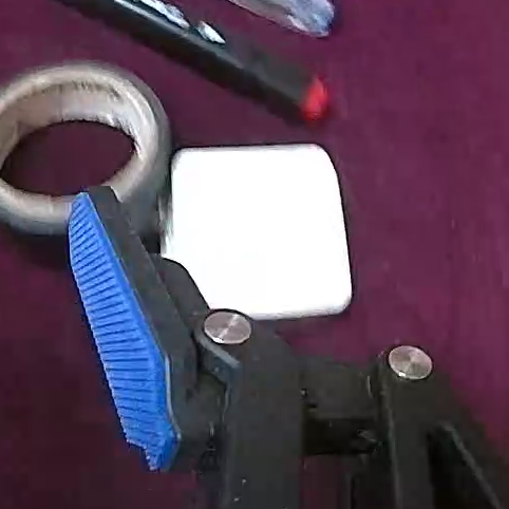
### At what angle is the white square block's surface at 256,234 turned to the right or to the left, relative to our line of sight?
19° right.

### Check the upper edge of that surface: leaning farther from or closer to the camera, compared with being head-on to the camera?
Farther.

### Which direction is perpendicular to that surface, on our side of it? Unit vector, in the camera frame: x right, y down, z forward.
[0.30, -0.28, -0.91]

